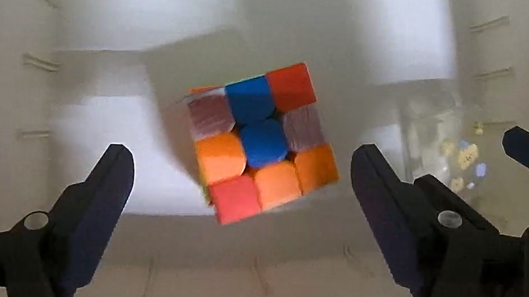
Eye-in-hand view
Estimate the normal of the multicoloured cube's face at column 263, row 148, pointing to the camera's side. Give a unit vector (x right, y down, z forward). (0.21, -0.06, -0.98)
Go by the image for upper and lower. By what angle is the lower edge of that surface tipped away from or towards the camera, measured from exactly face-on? 4 degrees towards the camera
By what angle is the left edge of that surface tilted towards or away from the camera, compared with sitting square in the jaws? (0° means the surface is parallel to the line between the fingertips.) 7 degrees towards the camera
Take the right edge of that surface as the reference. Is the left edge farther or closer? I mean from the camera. Closer
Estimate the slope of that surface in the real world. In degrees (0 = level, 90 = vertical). 9 degrees
